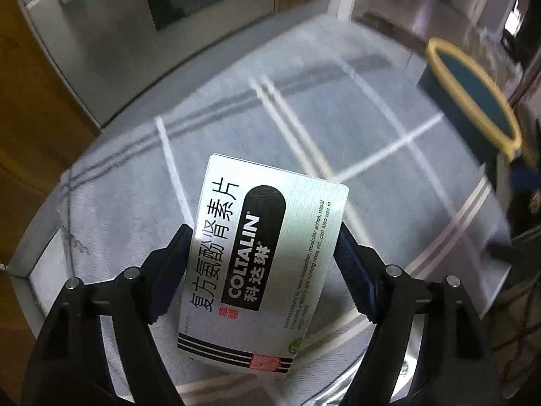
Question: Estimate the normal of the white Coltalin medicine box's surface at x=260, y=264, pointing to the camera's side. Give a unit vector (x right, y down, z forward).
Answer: x=0.04, y=0.06, z=-1.00

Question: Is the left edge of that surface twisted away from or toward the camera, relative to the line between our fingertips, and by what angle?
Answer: away from the camera by 1°

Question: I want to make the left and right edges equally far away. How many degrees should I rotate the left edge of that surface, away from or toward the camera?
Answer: 0°

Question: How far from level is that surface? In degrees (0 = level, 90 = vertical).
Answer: 21°

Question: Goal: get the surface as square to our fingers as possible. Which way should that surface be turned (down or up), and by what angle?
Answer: turn it down by 20°

